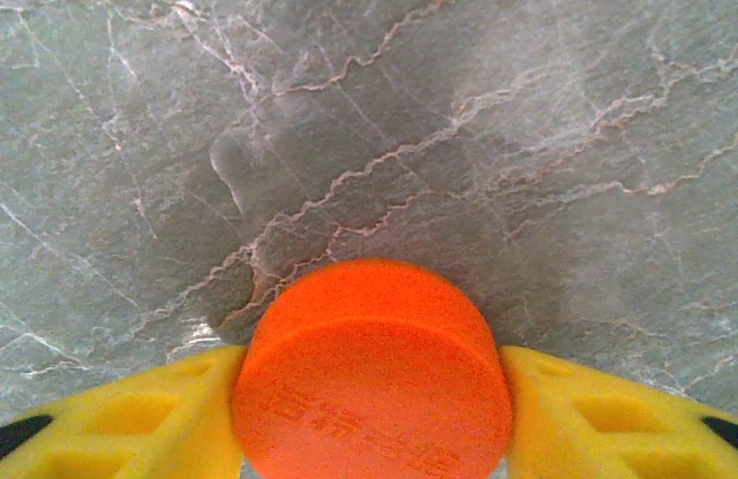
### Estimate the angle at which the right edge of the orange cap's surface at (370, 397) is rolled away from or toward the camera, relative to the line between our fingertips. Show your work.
Normal (right, down, forward): x=-0.05, y=0.45, z=-0.89
Line between the fingertips: x=1.00, y=0.00, z=-0.01
Result: 2° toward

